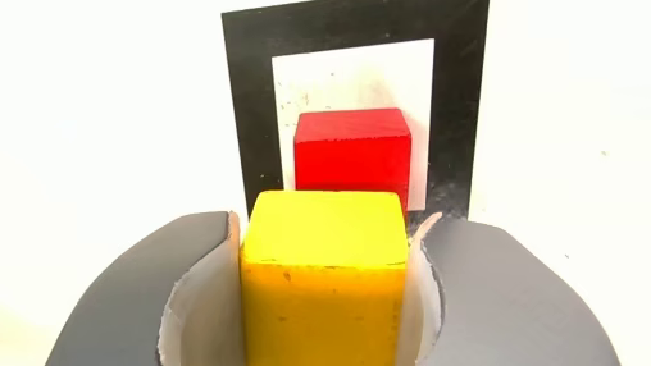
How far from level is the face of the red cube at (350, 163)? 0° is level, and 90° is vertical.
4 deg.
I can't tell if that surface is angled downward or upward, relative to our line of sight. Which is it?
Downward.
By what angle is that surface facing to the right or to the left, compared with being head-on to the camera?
To the left by 1 deg.
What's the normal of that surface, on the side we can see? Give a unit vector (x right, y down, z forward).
(-0.06, 0.38, -0.92)
